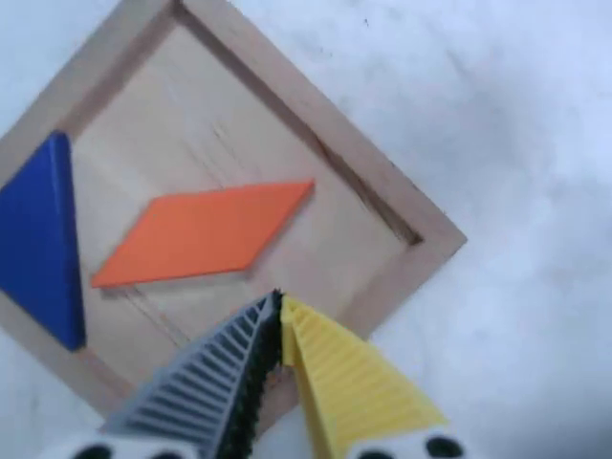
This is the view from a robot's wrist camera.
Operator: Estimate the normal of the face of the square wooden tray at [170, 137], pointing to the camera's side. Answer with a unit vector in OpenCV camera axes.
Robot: x=-0.02, y=0.12, z=-0.99
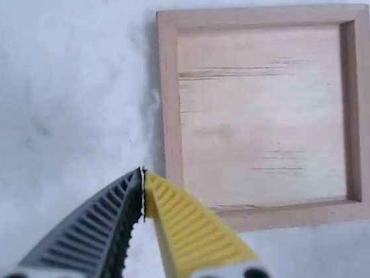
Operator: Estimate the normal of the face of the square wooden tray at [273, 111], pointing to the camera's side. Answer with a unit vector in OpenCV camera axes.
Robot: x=0.14, y=0.06, z=-0.99
